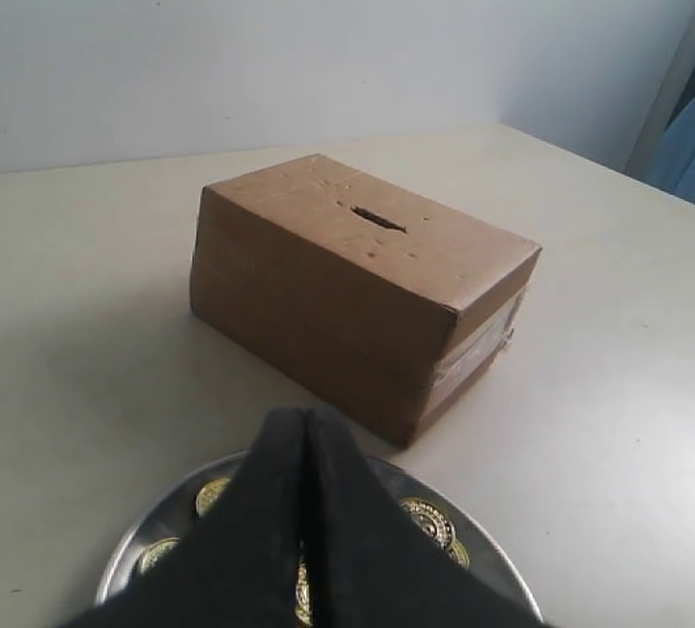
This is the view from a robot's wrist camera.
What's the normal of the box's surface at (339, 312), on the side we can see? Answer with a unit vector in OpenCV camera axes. (-0.55, 0.35, -0.76)
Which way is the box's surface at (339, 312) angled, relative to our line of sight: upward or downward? downward
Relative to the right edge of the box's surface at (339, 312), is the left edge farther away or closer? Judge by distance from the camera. farther away
